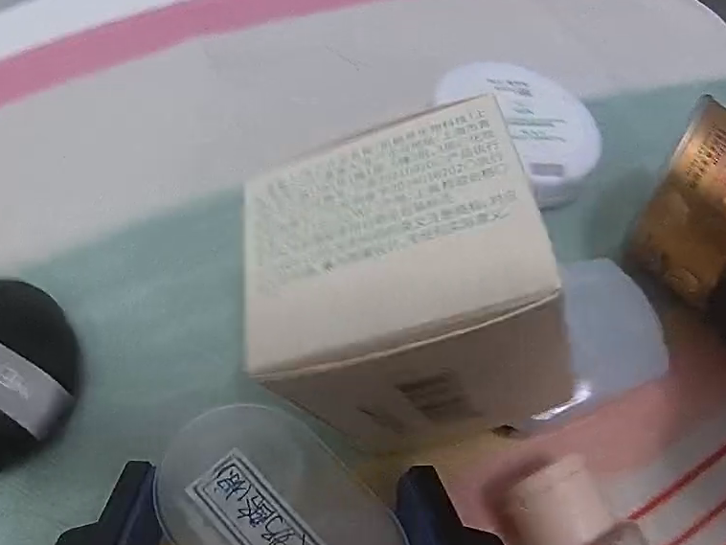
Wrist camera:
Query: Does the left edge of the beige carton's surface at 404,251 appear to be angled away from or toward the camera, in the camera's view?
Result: Away from the camera.
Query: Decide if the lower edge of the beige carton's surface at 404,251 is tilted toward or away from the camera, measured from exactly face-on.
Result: Toward the camera.
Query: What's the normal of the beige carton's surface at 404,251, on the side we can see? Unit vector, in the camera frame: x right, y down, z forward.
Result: [-0.40, -0.43, -0.81]
